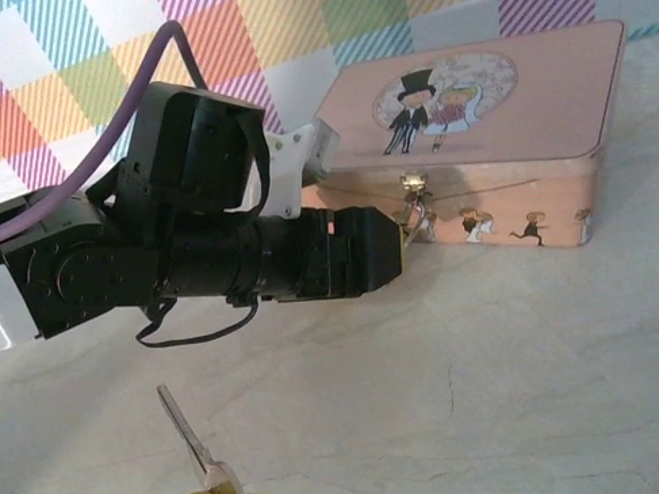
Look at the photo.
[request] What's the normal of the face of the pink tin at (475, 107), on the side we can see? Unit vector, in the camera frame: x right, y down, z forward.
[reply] (-0.28, -0.70, -0.66)
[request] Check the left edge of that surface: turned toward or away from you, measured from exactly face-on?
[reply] away from me
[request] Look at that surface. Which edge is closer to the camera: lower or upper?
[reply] the lower edge
